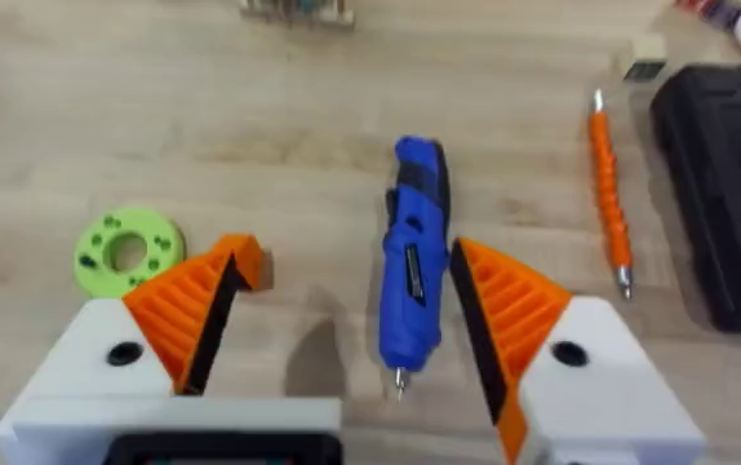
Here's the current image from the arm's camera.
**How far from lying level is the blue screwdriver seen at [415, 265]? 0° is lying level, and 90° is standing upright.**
2°

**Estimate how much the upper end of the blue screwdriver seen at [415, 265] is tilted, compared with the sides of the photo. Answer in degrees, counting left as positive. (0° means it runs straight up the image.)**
-5

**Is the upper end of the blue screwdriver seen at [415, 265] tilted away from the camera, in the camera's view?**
yes

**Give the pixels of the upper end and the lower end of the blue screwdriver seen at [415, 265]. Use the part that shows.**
[426, 136] and [403, 399]

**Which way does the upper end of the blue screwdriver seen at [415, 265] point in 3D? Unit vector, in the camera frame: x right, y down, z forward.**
[0.12, -0.90, 0.41]

